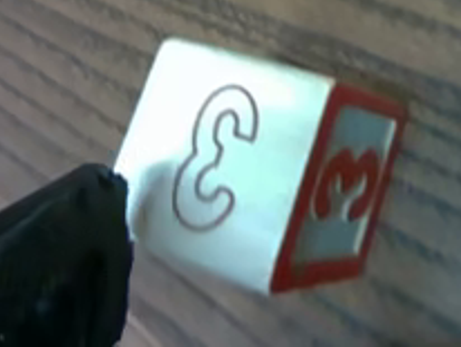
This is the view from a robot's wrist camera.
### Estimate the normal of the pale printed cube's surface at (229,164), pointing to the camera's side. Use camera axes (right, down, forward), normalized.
[-0.55, -0.06, -0.83]

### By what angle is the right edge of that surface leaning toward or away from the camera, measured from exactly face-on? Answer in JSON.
{"direction": "toward", "degrees": 34}

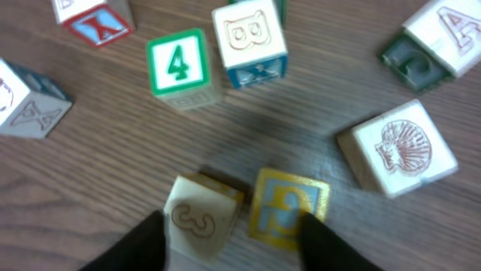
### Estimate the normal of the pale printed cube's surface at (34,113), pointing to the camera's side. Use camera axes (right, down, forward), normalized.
[0.76, 0.63, -0.17]

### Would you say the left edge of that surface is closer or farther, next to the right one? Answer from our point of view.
closer

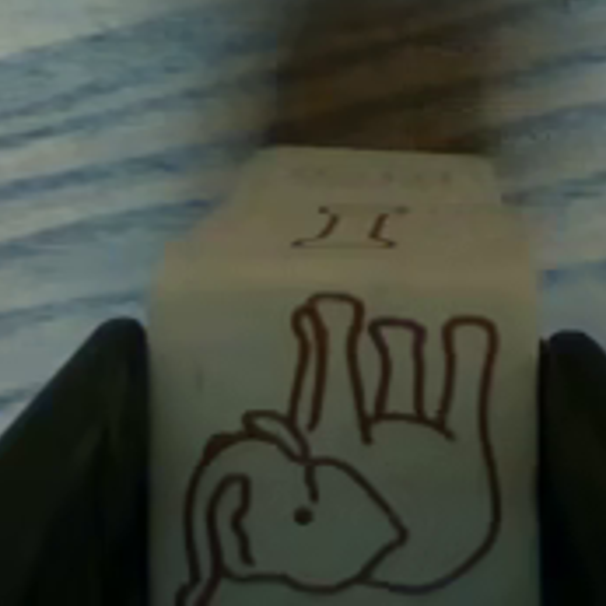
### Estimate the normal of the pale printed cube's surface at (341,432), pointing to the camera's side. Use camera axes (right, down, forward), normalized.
[-0.07, 0.17, -0.98]

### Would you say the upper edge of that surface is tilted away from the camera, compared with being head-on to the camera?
no

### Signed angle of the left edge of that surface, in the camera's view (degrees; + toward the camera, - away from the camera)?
-2

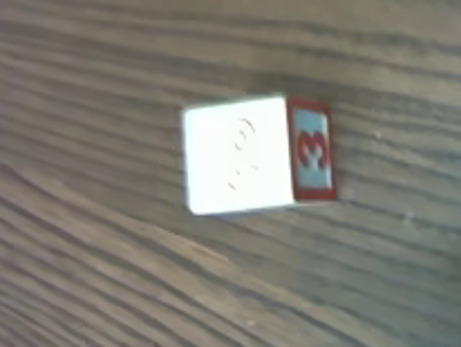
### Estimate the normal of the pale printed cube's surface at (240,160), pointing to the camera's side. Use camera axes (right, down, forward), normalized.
[-0.51, -0.02, -0.86]

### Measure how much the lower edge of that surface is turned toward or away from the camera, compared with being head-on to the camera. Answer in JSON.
{"direction": "toward", "degrees": 2}

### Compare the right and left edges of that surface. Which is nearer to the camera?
right

